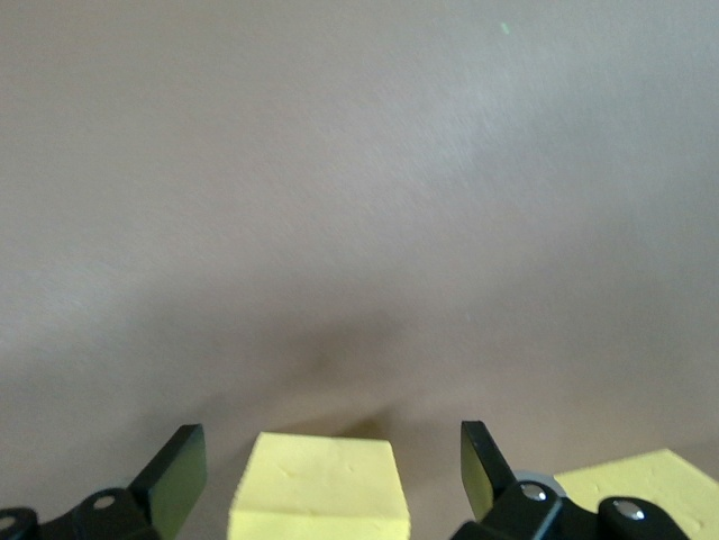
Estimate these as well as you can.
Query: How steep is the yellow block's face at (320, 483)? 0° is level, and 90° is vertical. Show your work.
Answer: Normal (right, down, forward): (0.08, -0.99, -0.11)
Up: (0.04, 0.09, -1.00)
Result: 88°.
